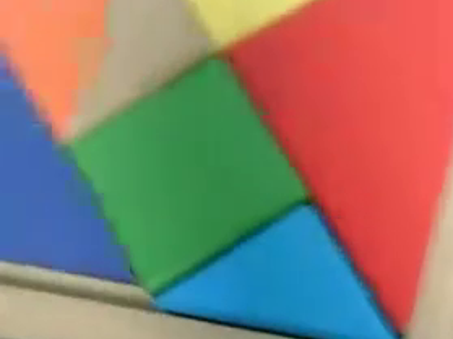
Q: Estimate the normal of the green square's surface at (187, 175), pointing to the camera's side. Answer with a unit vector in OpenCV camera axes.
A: (-0.37, -0.40, -0.84)
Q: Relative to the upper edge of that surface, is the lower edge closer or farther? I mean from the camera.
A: Closer.
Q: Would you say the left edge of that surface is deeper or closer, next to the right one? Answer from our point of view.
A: Deeper.
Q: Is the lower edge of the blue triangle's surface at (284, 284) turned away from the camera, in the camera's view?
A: No.
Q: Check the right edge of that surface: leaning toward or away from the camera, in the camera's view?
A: Toward the camera.
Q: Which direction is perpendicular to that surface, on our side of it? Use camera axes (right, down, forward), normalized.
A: (-0.35, -0.39, -0.85)
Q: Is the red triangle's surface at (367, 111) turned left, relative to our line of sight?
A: Yes.
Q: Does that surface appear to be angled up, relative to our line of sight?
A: Yes.
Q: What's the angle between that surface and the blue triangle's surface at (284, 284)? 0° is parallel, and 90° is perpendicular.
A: 0 degrees.
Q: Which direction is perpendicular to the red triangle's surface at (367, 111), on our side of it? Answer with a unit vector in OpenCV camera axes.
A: (-0.35, -0.40, -0.85)
